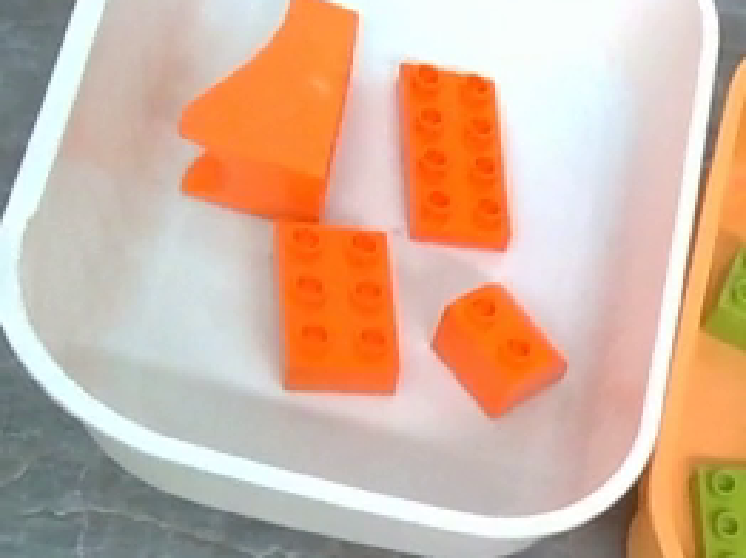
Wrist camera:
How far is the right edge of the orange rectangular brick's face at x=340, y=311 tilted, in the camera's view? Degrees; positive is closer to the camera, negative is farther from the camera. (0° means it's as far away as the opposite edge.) -6
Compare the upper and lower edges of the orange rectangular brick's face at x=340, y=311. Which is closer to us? Lower.
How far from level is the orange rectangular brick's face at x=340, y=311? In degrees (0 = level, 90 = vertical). 2°.
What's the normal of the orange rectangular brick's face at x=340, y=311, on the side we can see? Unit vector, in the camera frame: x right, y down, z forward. [0.11, -0.46, -0.88]
